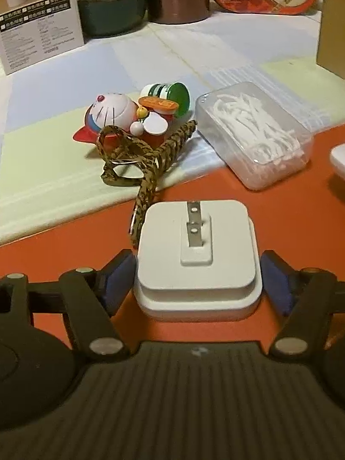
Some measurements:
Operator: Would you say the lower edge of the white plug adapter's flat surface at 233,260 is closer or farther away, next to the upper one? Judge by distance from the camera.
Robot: Closer
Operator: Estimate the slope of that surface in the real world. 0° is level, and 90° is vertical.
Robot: 2 deg
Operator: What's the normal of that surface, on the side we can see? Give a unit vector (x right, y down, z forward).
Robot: x=-0.12, y=-0.58, z=-0.80
